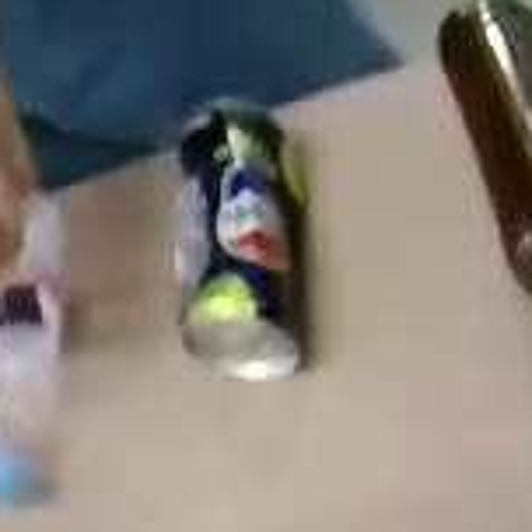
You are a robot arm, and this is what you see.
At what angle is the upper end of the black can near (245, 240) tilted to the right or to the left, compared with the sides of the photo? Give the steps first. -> Ends: upper (241, 104); lower (243, 377)
Result: 0 degrees.
